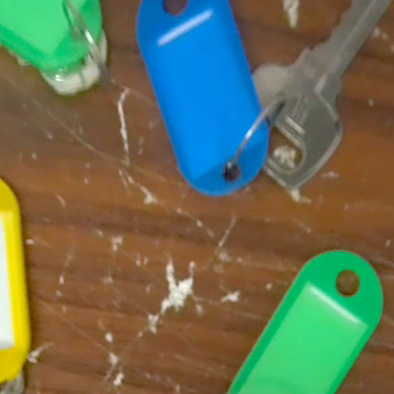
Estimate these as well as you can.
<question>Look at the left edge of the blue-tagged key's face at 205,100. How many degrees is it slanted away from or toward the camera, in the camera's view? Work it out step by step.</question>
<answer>Normal (right, down, forward): [-0.04, -0.32, -0.95]
Result: 2 deg away from the camera.</answer>
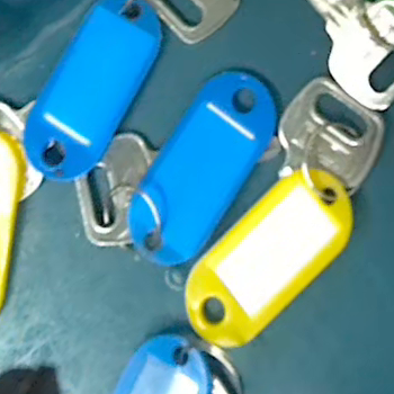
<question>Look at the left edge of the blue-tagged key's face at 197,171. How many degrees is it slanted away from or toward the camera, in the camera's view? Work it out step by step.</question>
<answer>Normal (right, down, forward): [-0.15, 0.02, -0.99]
Result: 9 deg away from the camera.</answer>
